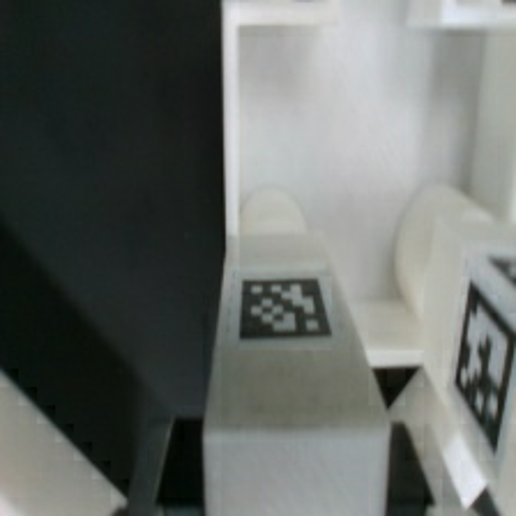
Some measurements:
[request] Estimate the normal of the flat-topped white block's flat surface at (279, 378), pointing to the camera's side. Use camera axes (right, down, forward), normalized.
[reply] [-0.01, -0.92, -0.40]
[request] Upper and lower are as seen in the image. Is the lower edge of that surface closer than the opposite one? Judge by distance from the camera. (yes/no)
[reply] Yes
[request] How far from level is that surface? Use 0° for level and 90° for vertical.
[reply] 86°
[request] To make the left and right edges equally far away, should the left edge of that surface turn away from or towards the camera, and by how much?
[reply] Turn it 2° away from the camera
